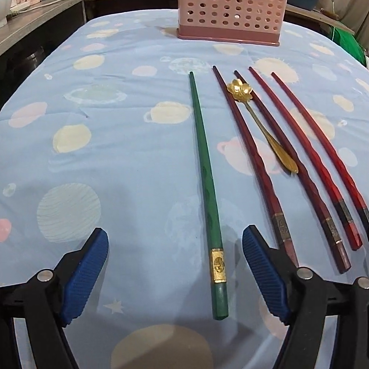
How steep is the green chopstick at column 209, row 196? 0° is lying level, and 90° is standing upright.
1 degree

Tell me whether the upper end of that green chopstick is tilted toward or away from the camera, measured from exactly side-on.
away

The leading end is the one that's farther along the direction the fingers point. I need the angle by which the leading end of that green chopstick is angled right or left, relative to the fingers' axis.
1 degree left

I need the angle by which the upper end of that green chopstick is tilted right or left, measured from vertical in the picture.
7 degrees left

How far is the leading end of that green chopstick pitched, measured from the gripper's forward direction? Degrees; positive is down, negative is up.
-36

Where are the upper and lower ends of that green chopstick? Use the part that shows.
column 190, row 72 and column 221, row 319

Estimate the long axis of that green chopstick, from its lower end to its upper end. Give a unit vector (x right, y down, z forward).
(-0.05, -0.82, 0.57)

